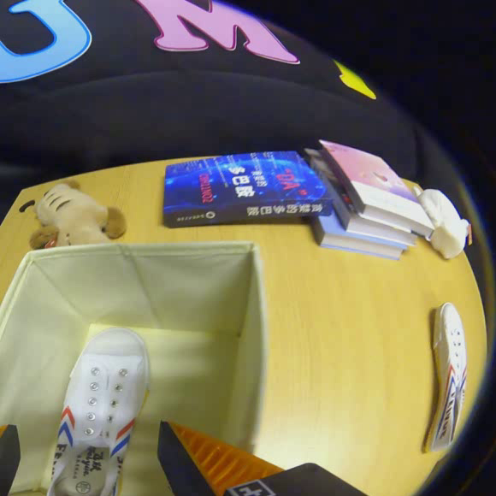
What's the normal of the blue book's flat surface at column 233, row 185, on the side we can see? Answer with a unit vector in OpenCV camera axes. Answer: [-0.07, -0.66, -0.75]
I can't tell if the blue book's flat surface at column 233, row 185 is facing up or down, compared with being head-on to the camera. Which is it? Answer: up
